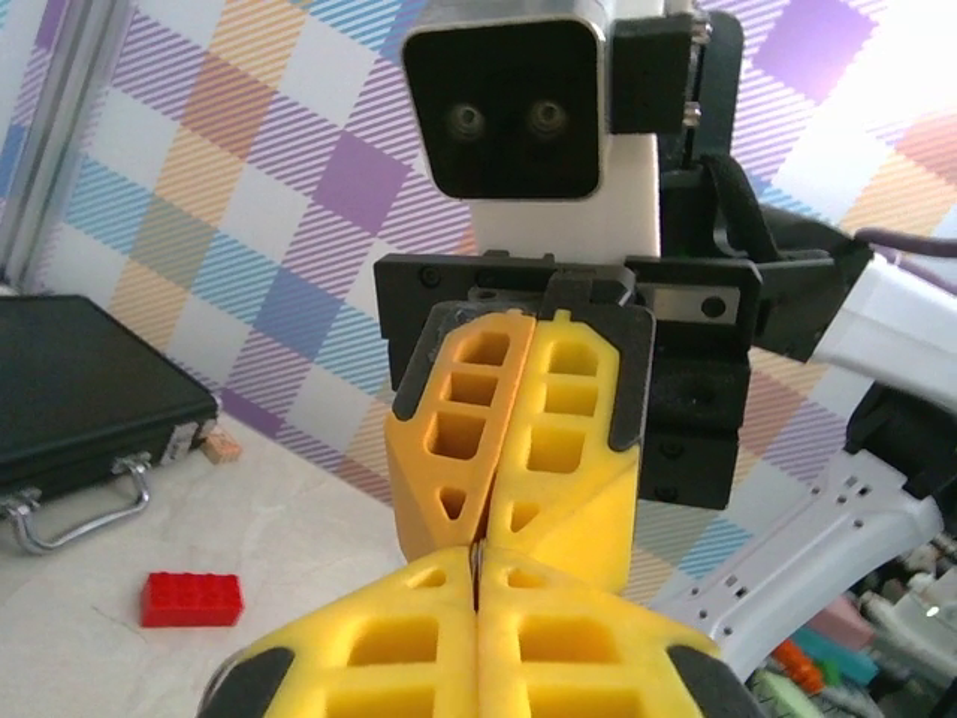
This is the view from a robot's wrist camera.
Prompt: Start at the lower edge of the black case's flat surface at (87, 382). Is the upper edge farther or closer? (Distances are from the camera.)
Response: farther

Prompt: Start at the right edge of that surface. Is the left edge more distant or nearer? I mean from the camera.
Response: nearer

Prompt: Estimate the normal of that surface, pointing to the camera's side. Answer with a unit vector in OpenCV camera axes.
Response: x=0.50, y=-0.83, z=-0.25

